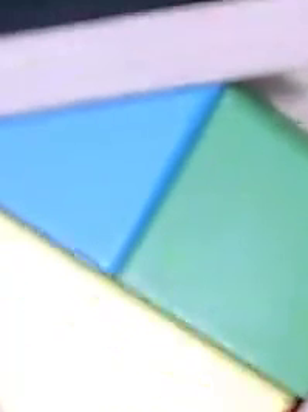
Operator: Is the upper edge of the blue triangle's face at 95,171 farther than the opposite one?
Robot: No
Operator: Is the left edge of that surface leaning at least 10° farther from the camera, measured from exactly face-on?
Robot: Yes
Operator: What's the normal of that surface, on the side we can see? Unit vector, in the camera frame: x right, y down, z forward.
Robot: [-0.41, 0.17, -0.90]
